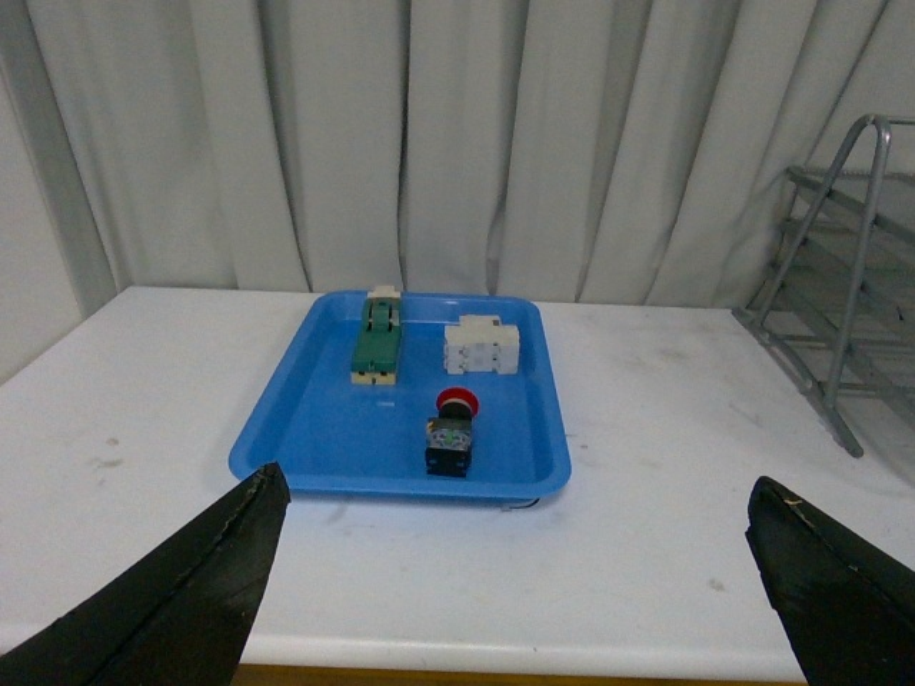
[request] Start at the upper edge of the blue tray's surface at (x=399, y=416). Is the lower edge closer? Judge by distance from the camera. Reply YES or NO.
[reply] YES
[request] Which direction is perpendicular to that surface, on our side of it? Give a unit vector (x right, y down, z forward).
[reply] [0.03, -0.86, -0.52]
